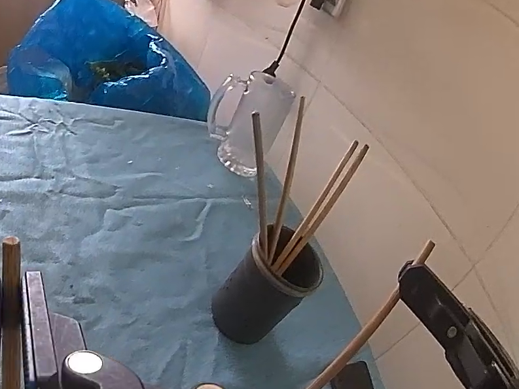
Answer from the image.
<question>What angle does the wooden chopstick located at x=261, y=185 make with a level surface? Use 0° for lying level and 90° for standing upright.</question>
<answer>57 degrees.</answer>
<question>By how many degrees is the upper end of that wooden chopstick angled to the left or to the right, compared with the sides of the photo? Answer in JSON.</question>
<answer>{"direction": "left", "degrees": 3}</answer>
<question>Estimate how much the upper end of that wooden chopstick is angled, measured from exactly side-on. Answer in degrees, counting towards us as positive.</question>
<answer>25</answer>
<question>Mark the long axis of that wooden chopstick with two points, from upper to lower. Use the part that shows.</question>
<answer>x=254, y=112 and x=262, y=259</answer>
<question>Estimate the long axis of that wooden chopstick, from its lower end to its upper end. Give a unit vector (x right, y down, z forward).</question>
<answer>(-0.05, -0.90, -0.42)</answer>
